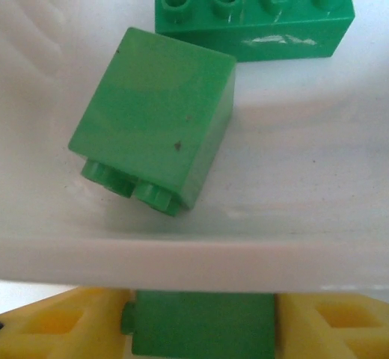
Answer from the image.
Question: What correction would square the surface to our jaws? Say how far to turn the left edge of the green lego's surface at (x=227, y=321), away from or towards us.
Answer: turn it 1 degree away from us

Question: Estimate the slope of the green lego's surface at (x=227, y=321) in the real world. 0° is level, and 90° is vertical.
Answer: 4 degrees

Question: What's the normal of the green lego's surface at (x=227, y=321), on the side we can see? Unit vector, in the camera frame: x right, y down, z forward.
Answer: (0.02, -0.21, -0.98)

